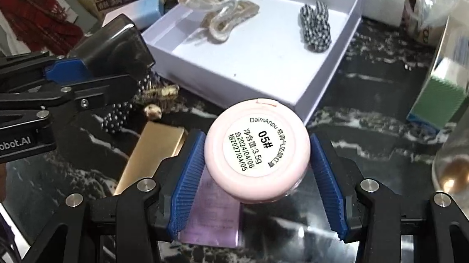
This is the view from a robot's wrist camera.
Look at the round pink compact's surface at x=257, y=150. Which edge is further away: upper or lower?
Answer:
Upper.
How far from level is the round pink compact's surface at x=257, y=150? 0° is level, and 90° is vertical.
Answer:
9 degrees.
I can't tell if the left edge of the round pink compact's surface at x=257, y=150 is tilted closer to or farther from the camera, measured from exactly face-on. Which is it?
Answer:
Farther.
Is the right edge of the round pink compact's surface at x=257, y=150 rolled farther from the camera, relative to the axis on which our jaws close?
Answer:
No.
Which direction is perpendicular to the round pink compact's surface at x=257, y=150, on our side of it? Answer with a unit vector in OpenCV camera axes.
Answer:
x=-0.22, y=-0.34, z=-0.91
